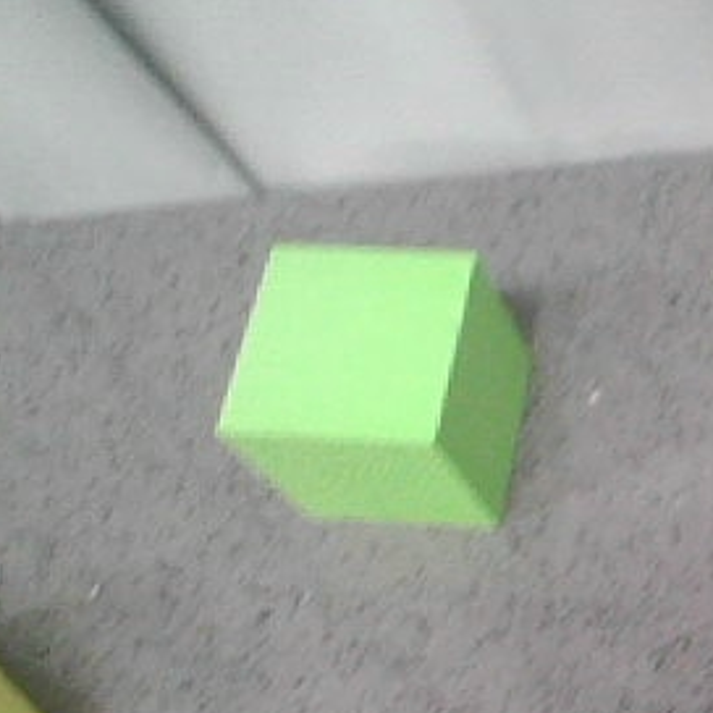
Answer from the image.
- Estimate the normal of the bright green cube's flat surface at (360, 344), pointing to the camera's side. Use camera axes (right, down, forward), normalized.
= x=-0.35, y=-0.49, z=-0.80
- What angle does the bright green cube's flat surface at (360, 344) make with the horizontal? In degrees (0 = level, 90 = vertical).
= 1 degree
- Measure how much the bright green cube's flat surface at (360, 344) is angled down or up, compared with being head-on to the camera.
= up by 32 degrees
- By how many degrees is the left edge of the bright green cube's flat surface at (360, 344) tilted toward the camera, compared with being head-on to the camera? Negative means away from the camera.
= -24
